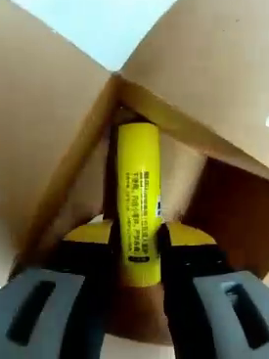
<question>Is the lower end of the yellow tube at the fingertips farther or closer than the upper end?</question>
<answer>Farther.</answer>
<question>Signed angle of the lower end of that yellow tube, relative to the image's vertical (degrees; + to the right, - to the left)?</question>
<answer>1</answer>
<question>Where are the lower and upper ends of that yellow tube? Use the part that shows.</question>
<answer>(x=141, y=287) and (x=137, y=123)</answer>
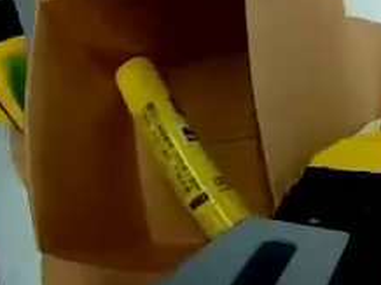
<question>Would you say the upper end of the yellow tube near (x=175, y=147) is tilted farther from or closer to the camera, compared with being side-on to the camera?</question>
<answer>Farther from the camera.</answer>
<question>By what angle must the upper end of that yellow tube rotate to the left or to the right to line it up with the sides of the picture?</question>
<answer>Turn it 32 deg to the right.</answer>
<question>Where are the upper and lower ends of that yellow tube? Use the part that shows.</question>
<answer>(x=129, y=60) and (x=232, y=227)</answer>
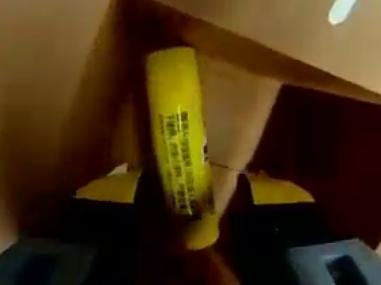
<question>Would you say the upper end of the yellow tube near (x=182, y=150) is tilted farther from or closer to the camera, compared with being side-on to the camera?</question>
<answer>Closer to the camera.</answer>
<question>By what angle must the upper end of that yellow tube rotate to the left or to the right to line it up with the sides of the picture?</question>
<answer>Turn it 9 deg to the right.</answer>
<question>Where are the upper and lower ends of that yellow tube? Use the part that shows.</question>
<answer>(x=168, y=48) and (x=199, y=249)</answer>
